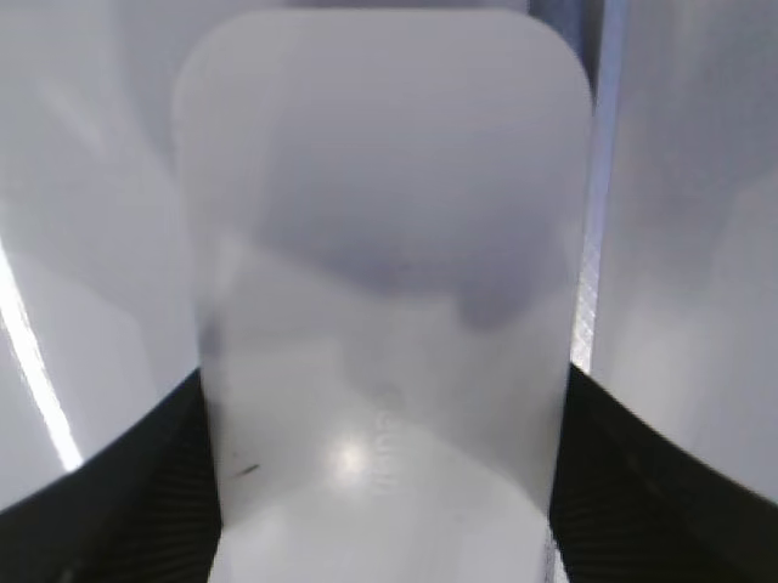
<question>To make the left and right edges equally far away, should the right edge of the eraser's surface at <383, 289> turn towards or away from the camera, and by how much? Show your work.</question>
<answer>Normal (right, down, forward): x=0.02, y=0.34, z=-0.94
Result: turn it towards the camera by 1°</answer>
